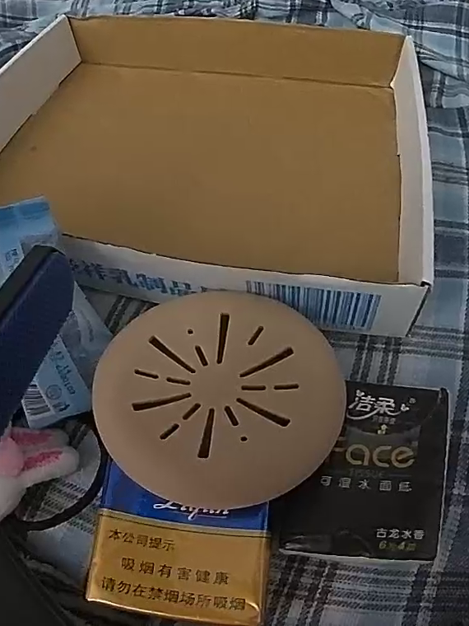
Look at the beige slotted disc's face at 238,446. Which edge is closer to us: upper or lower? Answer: lower
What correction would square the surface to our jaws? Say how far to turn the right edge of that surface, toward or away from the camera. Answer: turn it away from the camera by 1 degree
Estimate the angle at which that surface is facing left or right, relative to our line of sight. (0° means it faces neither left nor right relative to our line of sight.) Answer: left by 4 degrees
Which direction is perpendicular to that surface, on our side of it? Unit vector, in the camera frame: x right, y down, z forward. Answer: (-0.07, -0.56, -0.82)
